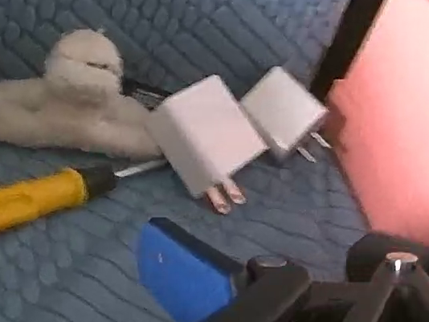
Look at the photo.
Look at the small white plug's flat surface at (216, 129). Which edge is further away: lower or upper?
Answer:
the upper edge
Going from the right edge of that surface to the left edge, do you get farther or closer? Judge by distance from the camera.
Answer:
closer
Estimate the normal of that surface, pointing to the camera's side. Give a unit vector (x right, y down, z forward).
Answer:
(0.52, -0.40, -0.75)
